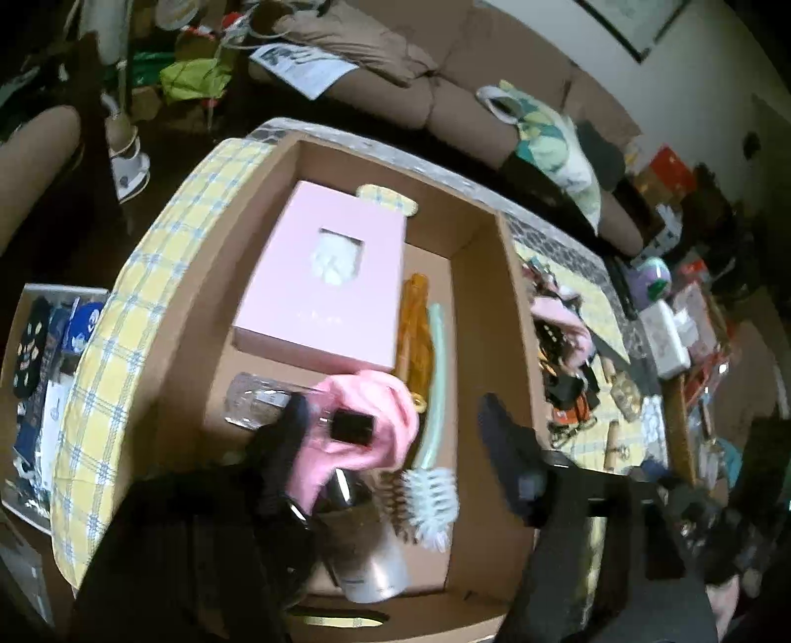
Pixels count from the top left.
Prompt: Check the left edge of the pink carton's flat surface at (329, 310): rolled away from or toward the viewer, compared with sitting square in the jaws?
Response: Toward

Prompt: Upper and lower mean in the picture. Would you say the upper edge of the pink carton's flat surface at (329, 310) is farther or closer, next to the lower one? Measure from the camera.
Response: Farther

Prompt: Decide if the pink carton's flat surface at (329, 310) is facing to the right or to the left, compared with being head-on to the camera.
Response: Right

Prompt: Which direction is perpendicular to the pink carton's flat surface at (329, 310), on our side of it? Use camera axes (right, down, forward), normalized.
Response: (0.39, -0.47, -0.79)

